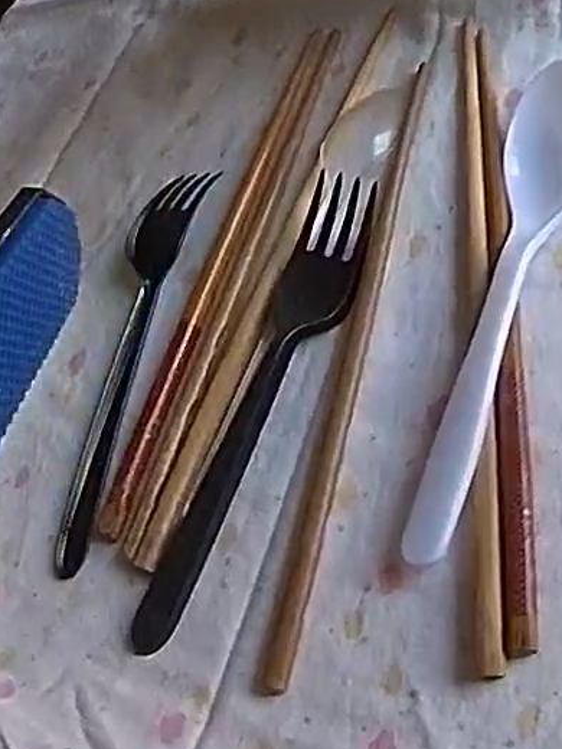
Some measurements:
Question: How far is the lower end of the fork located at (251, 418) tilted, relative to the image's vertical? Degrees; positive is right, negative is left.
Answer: -25

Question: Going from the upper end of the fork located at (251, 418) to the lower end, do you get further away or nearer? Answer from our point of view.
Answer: Nearer

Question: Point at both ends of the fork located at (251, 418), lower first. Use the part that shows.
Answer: (138, 652) and (363, 178)

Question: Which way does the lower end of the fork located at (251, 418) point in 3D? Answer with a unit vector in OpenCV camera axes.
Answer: x=-0.41, y=0.88, z=-0.23

